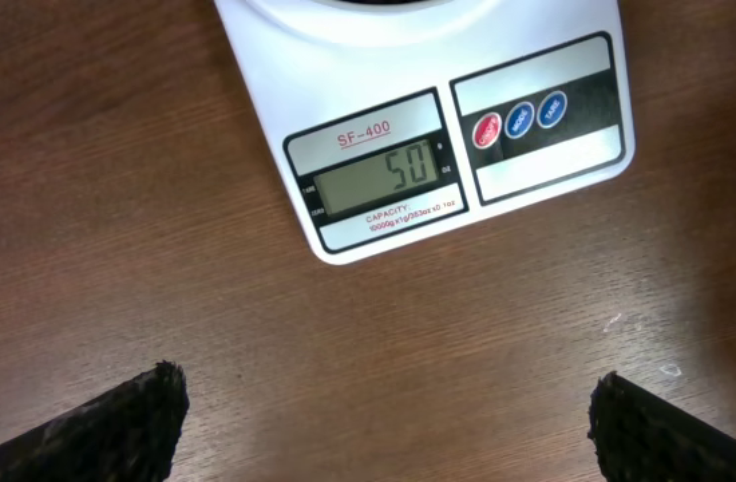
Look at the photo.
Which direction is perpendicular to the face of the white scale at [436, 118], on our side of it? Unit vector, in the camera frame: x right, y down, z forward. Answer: [0.00, 0.32, -0.95]
